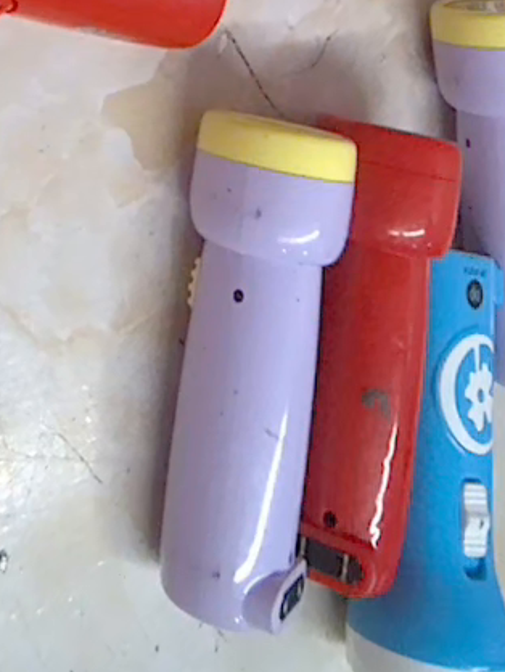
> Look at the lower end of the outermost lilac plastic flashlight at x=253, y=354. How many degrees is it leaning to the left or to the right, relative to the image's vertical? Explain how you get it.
Ends: lower x=218, y=627; upper x=283, y=121
Result: 7° to the left.
